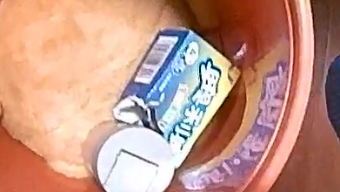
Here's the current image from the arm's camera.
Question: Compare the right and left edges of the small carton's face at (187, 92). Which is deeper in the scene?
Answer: the right edge

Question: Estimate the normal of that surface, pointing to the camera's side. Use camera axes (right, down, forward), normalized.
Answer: [0.45, 0.18, -0.88]

